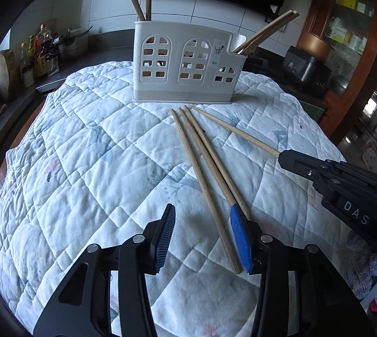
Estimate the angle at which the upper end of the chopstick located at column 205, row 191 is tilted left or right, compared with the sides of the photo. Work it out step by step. Ends: upper column 172, row 108; lower column 240, row 272
Result: left by 22 degrees
